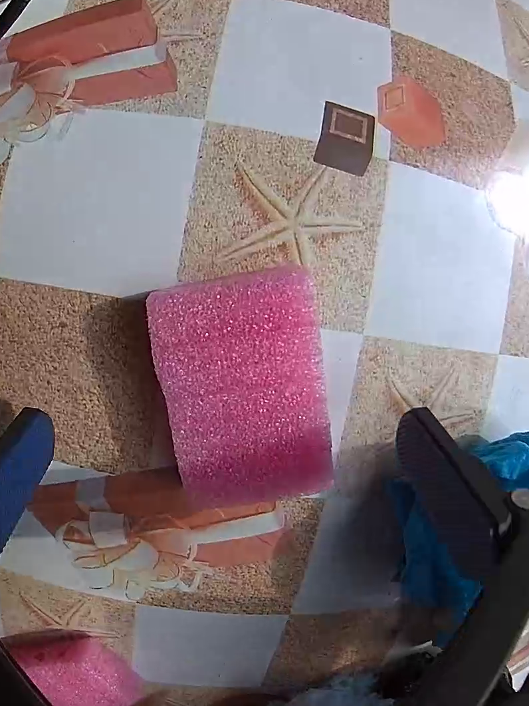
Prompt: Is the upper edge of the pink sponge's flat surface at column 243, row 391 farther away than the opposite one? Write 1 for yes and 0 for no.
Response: 0

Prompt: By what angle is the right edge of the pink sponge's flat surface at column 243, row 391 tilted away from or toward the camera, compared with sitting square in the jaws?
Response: toward by 2°

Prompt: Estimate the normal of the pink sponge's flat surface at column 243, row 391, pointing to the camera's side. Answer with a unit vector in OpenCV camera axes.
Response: (0.08, 0.22, -0.97)

